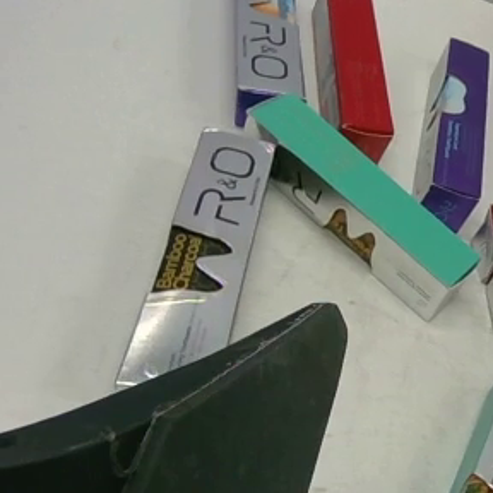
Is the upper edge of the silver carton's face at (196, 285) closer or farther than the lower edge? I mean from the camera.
farther
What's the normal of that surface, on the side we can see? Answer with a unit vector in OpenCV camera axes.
[0.11, -0.53, -0.84]
